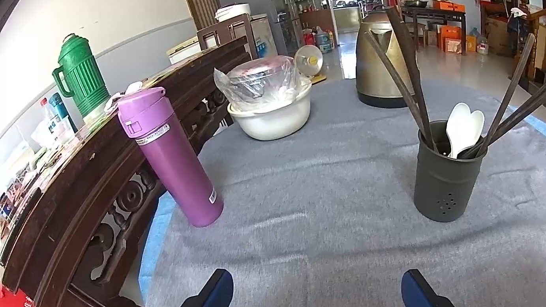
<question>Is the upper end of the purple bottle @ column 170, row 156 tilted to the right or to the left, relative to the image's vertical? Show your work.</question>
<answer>Ends: upper column 134, row 88; lower column 213, row 222
Result: Left</answer>
